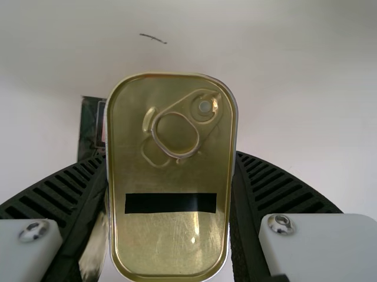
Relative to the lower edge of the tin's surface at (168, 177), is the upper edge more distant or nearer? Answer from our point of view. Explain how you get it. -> Normal (right, down, forward): [0.09, 0.13, -0.99]
Result: Nearer
